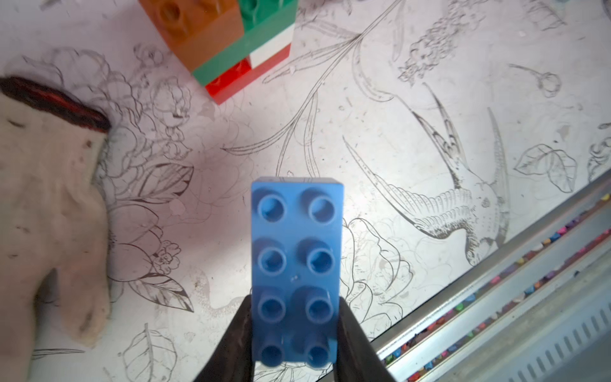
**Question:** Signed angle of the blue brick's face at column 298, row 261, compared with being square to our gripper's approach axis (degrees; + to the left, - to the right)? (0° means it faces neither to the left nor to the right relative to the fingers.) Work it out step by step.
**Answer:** Normal (right, down, forward): (0.04, 0.10, -0.99)
Fingers: (-0.04, -0.46, 0.88)
Result: 0

